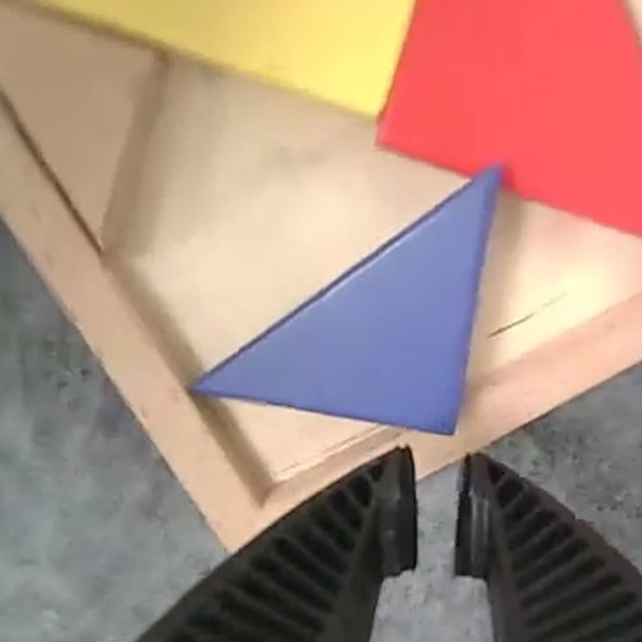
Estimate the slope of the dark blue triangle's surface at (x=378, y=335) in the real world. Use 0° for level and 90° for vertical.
2°
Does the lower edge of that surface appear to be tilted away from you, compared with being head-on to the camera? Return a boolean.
true
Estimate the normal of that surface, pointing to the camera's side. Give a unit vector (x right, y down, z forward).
x=-0.02, y=0.17, z=-0.99
